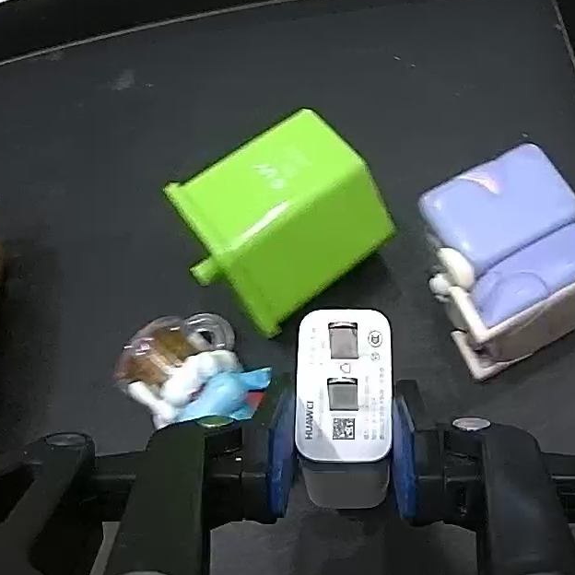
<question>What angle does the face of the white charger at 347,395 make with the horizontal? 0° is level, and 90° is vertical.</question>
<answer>11 degrees.</answer>
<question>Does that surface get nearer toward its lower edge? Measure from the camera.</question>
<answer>Yes.</answer>
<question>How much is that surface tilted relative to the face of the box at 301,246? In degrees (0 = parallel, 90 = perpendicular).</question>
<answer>53 degrees.</answer>
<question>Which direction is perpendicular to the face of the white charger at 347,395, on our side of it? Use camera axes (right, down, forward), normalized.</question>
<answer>(-0.03, -0.43, -0.90)</answer>
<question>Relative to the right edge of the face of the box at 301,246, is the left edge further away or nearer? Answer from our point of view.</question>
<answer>Nearer.</answer>
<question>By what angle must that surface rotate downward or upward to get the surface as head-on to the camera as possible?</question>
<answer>Turn it 18 degrees upward.</answer>
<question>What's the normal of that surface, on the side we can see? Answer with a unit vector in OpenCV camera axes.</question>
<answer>(0.44, 0.32, -0.84)</answer>
